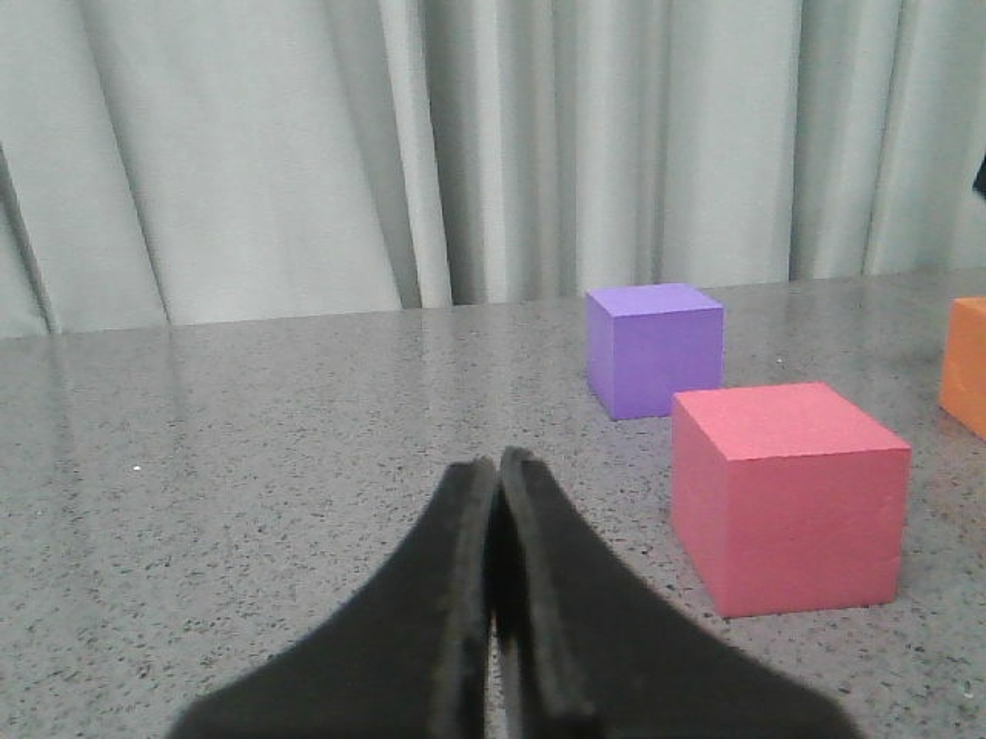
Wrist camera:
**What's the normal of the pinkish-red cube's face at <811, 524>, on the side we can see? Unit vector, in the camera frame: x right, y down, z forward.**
[0.05, 0.34, -0.94]

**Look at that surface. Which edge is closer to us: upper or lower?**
the upper edge

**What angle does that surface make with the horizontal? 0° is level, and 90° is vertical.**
90°

